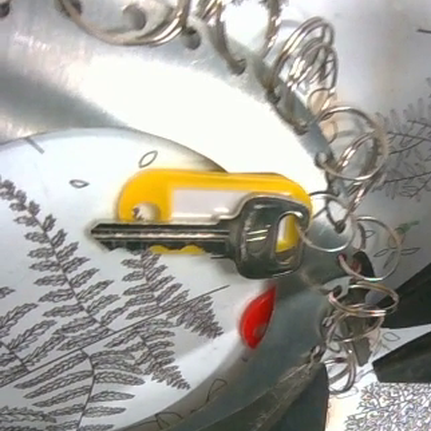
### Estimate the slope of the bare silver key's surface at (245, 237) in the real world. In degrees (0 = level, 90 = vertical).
4°

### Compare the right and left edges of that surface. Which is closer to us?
left

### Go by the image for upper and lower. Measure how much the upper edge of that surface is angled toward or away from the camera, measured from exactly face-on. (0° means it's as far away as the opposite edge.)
toward by 23°

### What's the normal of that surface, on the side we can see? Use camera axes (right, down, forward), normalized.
[0.35, 0.33, -0.87]

